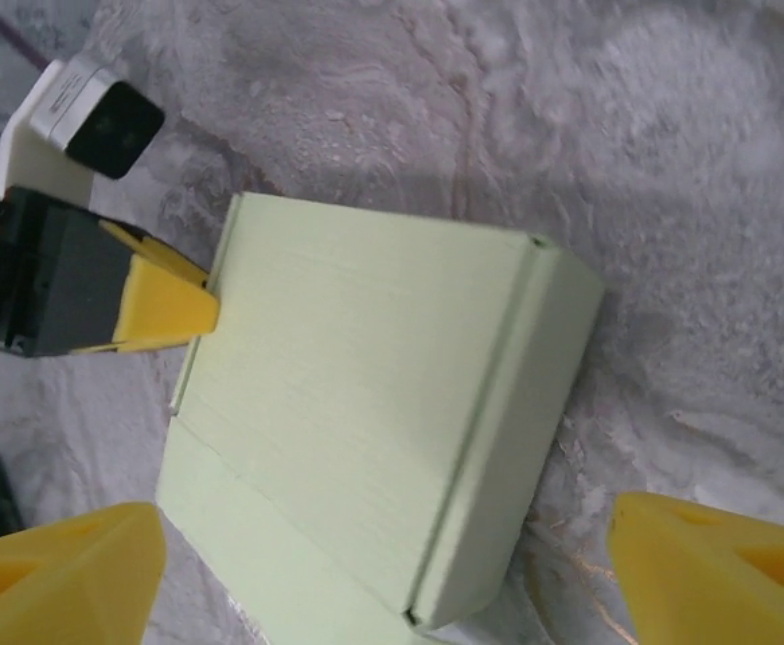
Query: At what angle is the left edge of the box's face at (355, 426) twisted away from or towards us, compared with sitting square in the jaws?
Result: Away by 41°.
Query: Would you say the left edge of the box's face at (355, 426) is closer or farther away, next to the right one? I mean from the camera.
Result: Farther away.
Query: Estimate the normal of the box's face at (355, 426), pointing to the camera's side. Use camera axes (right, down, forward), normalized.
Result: [-0.65, -0.17, -0.74]
